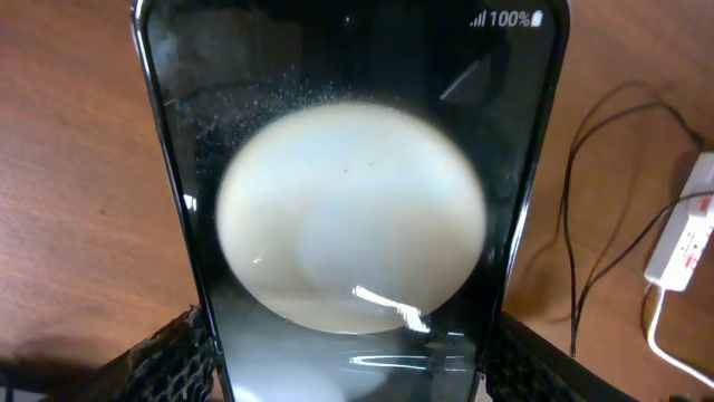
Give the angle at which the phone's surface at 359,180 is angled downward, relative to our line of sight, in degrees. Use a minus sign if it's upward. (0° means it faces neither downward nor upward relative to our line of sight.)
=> 21
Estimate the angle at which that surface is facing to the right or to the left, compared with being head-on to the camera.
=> 1° to the left.
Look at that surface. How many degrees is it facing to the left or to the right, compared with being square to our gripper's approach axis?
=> 1° to the left.
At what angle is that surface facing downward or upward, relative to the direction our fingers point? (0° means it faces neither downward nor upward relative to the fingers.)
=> 1° upward.
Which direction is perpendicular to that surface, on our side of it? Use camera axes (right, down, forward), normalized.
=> [-0.02, 0.42, -0.91]
